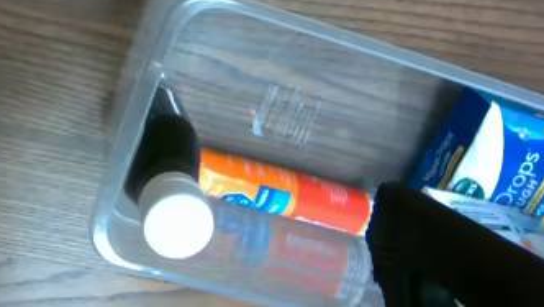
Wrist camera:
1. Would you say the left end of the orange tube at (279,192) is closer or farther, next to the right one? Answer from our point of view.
closer
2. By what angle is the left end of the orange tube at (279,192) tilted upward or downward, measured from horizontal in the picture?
up by 15°
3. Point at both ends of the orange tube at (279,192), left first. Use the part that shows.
(197,170) and (370,216)
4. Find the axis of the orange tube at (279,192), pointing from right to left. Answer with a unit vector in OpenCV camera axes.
(-0.88, -0.21, -0.43)
